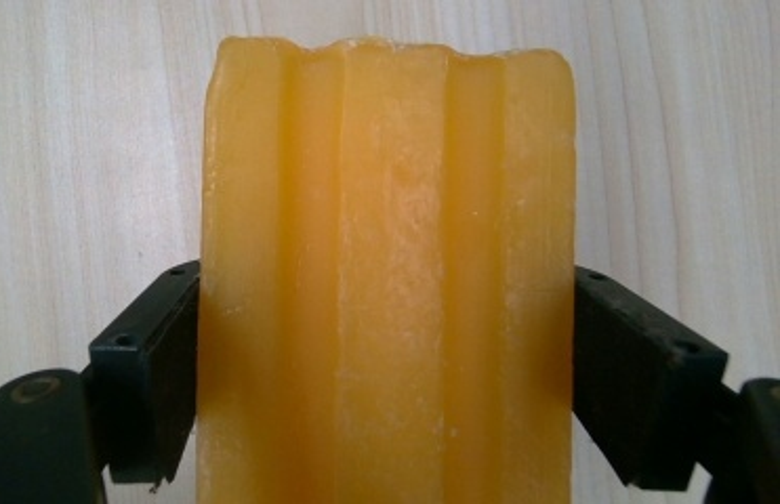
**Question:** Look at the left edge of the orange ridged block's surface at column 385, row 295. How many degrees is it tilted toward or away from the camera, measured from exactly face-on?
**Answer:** 5° toward the camera

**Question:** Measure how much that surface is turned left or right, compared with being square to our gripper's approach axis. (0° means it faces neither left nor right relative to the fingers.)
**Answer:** 2° left

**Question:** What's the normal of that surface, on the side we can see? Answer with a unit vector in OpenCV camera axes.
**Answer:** (0.10, -0.06, -0.99)

